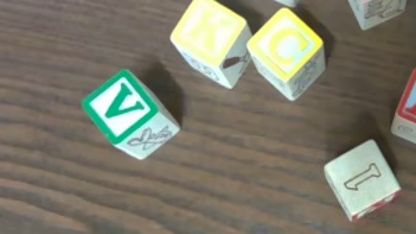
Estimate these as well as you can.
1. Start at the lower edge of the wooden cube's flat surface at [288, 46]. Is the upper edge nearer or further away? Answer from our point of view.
further away
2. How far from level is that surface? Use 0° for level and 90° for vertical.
1 degree
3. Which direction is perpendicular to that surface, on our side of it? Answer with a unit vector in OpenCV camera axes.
(-0.29, -0.29, -0.91)
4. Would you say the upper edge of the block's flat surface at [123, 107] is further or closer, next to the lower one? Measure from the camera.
further
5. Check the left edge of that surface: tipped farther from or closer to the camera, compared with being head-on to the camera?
farther
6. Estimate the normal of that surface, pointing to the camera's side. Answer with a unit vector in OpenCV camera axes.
(-0.27, -0.31, -0.91)
